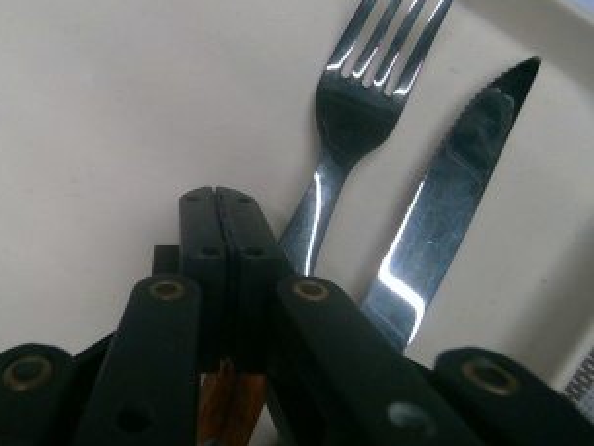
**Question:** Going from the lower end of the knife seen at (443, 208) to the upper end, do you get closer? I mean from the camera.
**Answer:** No

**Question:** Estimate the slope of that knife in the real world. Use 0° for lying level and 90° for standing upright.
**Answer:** 2 degrees

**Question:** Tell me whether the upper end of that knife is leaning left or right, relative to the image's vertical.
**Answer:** Right

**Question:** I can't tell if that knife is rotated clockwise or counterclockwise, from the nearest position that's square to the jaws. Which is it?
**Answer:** Clockwise

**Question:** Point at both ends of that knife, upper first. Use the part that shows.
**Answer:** (518, 54) and (378, 340)

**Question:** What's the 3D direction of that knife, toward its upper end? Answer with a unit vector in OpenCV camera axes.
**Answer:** (0.45, -0.86, 0.24)

